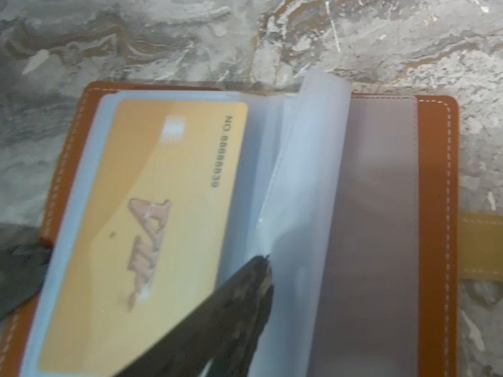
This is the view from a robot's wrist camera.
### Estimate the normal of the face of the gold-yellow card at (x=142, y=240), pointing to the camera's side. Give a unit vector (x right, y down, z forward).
[-0.50, -0.08, -0.86]

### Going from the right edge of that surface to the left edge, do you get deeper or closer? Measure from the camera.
Deeper

